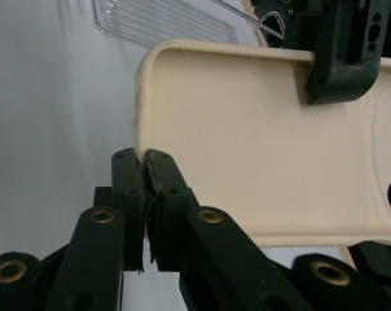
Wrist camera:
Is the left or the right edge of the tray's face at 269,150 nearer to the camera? left
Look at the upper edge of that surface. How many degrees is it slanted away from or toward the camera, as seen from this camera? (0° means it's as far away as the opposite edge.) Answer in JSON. {"direction": "toward", "degrees": 2}
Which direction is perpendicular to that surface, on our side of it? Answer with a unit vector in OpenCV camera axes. [0.42, 0.04, -0.91]
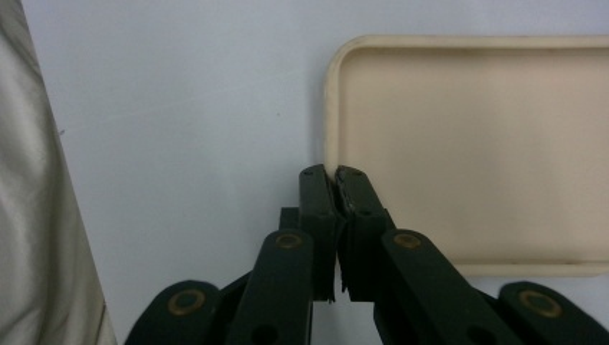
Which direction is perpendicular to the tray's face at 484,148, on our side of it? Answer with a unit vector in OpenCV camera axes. [-0.01, 0.03, -1.00]
